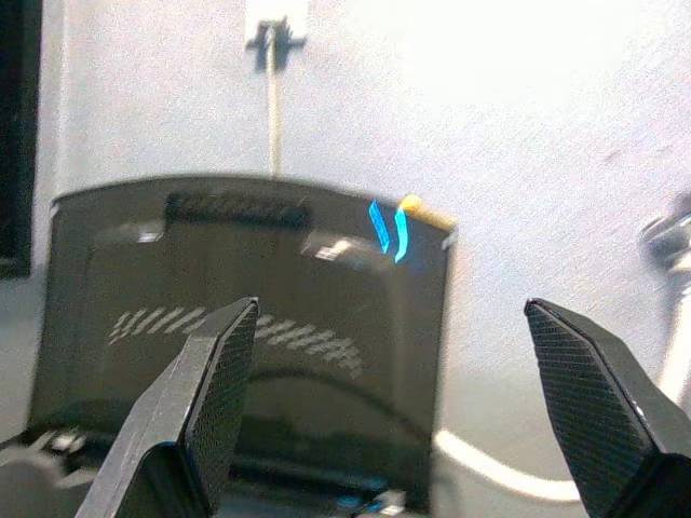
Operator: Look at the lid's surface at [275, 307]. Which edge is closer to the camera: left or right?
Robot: right
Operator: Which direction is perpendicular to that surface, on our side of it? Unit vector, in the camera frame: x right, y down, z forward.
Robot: [-0.12, 0.04, -0.99]
